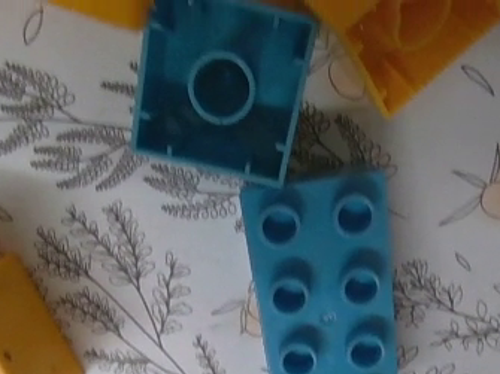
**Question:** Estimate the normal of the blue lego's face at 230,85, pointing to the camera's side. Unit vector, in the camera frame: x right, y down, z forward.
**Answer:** x=-0.06, y=0.09, z=-0.99

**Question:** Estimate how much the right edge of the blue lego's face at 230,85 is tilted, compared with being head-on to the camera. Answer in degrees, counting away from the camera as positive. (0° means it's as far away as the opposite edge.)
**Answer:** -5

